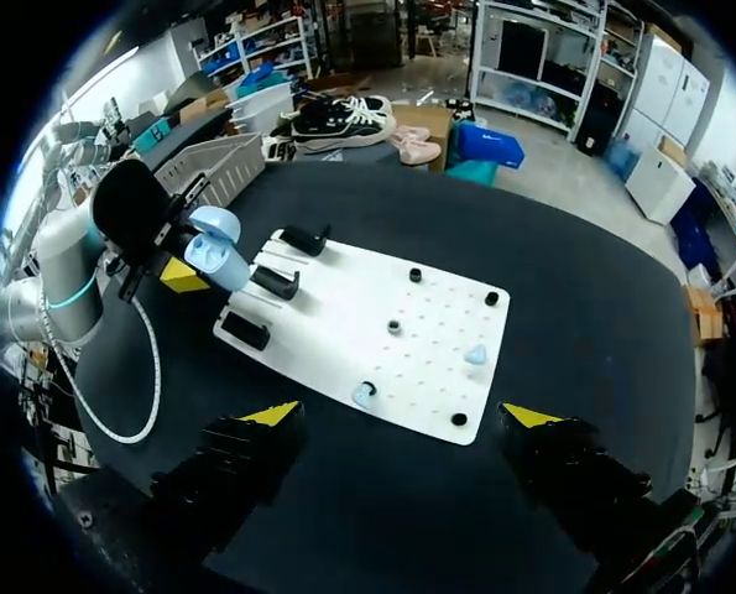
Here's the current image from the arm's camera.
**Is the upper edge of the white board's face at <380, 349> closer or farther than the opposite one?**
farther

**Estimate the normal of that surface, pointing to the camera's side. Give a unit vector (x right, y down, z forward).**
(-0.14, -0.49, -0.86)

